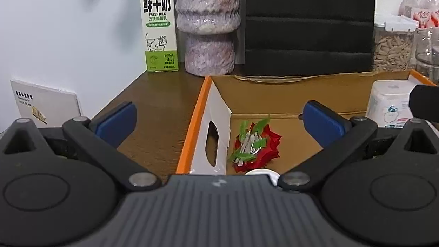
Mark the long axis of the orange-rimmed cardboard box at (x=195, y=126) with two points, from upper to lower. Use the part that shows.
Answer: (x=208, y=76) and (x=181, y=175)
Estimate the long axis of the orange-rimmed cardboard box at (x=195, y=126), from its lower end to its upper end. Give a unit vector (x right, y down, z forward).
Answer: x=0.07, y=-0.56, z=0.82
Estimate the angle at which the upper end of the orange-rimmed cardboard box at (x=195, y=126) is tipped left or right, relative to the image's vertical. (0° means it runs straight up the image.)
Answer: right by 15°
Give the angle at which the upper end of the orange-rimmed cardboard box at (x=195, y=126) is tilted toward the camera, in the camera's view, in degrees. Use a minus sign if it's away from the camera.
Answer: -57
